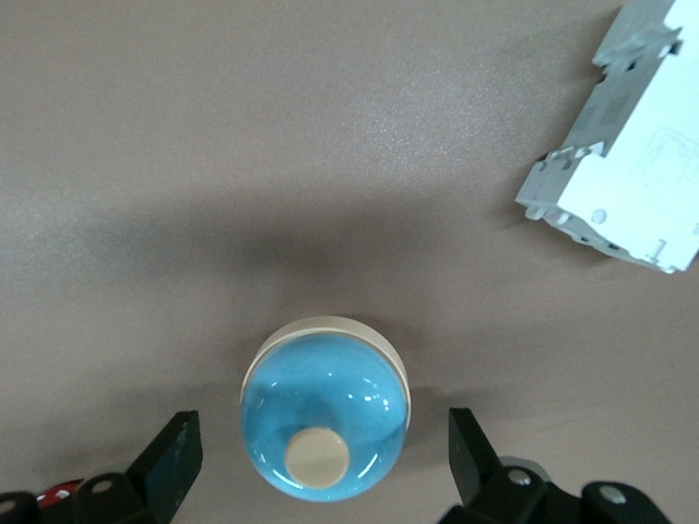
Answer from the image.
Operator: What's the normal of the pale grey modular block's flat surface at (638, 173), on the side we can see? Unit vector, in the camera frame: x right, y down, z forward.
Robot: [-0.01, 0.16, -0.99]
